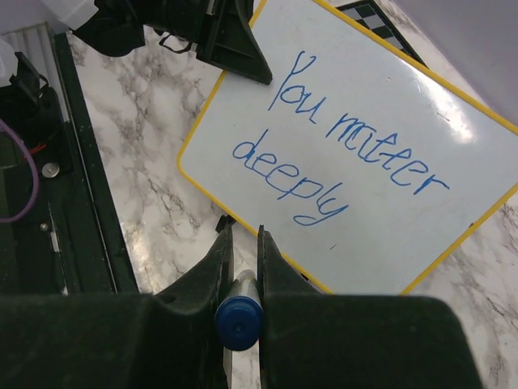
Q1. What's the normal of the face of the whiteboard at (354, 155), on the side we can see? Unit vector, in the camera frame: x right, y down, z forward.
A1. x=-0.33, y=0.20, z=-0.92

